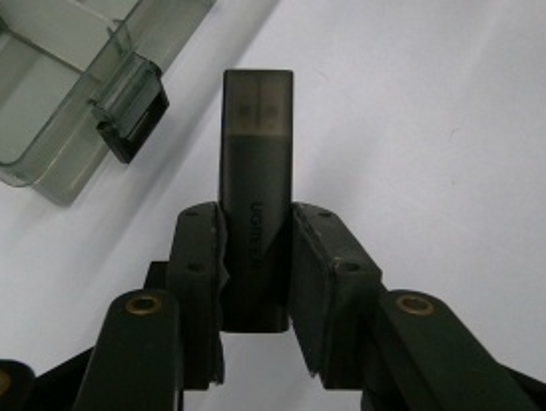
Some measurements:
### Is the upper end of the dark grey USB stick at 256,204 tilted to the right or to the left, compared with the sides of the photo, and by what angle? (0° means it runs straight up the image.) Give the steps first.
Ends: upper 256,70; lower 257,332
Result: 0°

